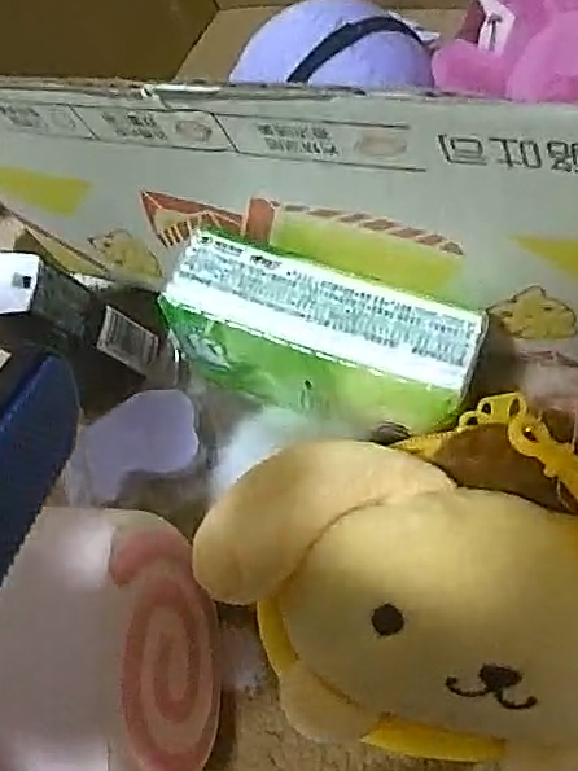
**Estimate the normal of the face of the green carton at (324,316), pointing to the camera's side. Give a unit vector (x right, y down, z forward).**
(-0.08, -0.37, -0.93)

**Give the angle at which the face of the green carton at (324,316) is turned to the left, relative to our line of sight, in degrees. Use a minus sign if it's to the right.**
3

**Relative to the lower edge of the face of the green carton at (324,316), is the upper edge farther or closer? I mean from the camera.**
farther

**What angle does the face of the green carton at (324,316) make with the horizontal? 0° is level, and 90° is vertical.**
18 degrees

